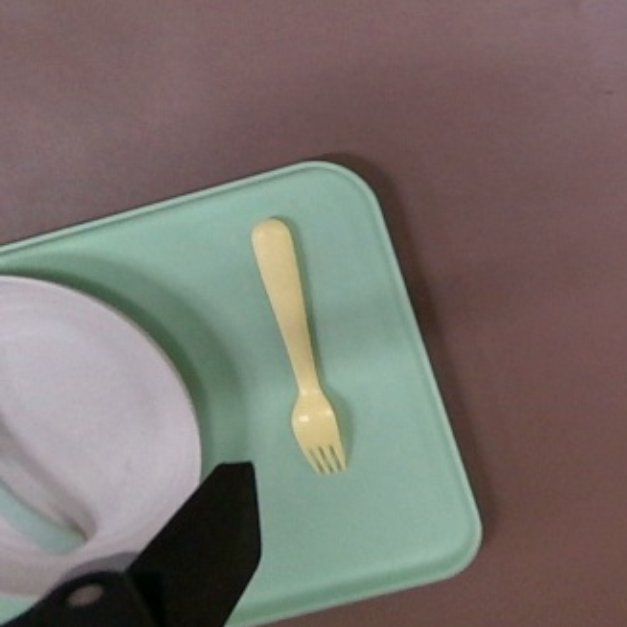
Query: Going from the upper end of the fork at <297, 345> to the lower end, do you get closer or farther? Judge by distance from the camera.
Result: farther
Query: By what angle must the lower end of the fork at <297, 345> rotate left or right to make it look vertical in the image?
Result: turn it 13 degrees left
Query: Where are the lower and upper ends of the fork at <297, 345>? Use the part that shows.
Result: <327, 475> and <268, 219>
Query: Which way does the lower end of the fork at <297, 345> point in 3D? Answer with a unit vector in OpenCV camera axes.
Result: (0.22, 0.93, 0.29)
